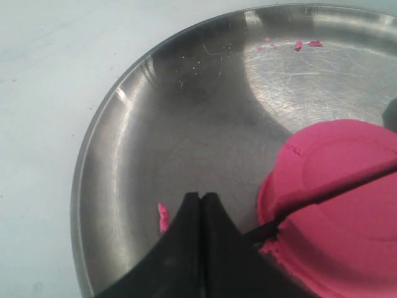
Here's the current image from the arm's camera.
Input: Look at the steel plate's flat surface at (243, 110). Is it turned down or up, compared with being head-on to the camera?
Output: Up
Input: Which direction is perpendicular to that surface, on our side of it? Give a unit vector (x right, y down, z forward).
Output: (0.00, -0.54, -0.84)
